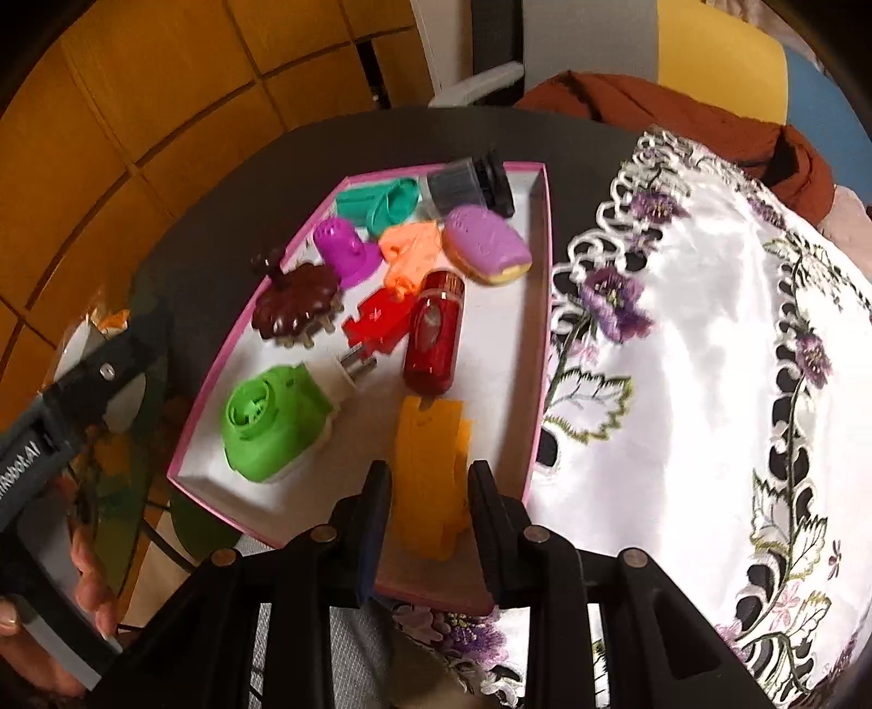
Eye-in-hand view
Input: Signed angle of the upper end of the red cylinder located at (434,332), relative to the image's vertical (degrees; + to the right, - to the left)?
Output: 9
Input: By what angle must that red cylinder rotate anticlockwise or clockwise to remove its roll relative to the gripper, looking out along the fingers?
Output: turn it 10° anticlockwise
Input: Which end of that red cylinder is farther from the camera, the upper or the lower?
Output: upper
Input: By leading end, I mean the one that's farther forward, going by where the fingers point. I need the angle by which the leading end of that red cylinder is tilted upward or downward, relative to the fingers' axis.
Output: 52° up
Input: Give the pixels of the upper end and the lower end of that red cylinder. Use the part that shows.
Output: (444,269) and (424,395)
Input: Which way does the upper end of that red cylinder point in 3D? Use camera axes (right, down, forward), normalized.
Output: x=0.13, y=-0.87, z=0.47
